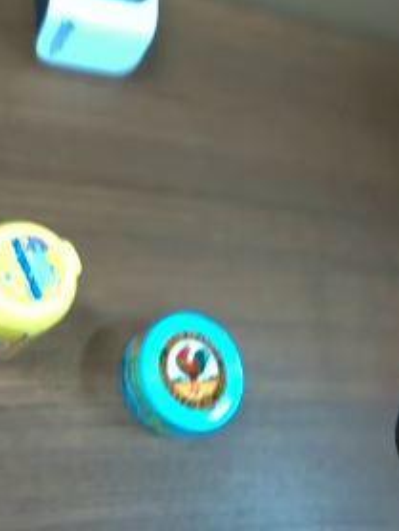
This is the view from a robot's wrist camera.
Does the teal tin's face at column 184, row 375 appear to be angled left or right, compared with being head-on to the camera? right
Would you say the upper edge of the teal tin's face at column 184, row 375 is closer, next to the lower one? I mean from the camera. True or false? false
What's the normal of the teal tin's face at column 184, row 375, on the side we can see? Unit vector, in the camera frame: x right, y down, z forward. [0.53, -0.35, -0.77]
